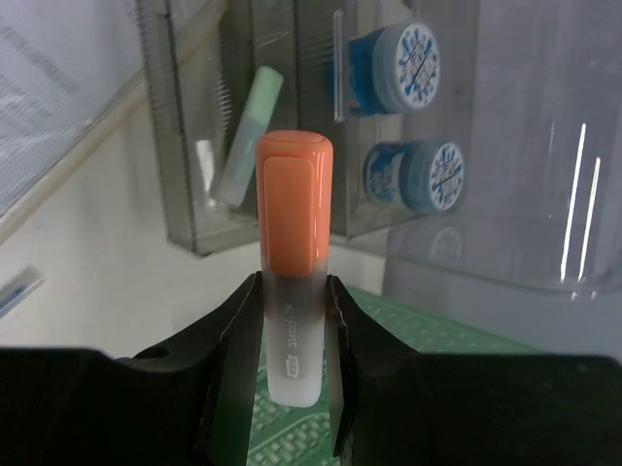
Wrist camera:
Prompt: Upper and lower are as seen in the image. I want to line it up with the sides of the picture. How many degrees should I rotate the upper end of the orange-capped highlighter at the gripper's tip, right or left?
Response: 0 degrees

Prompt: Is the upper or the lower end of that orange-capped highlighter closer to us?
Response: upper

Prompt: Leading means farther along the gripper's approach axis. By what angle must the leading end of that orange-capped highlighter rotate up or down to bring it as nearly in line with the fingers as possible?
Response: turn it down by 64 degrees

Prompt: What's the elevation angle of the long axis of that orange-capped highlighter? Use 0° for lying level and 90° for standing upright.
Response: 9 degrees

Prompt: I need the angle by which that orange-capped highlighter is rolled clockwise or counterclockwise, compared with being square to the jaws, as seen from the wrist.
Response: clockwise by 1 degree

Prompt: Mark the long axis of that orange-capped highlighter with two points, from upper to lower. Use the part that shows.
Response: (295, 131) and (294, 406)

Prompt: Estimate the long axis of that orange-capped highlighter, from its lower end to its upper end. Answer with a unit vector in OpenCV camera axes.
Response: x=0.02, y=-0.91, z=-0.41

